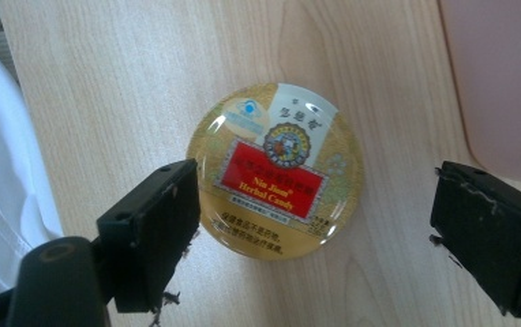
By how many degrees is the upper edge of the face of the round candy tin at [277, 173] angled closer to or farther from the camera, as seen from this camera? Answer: 5 deg closer
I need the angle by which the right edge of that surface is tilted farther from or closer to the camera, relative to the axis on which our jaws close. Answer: 3 deg farther
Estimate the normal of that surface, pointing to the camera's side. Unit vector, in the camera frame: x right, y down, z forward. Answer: x=-0.03, y=0.05, z=-1.00
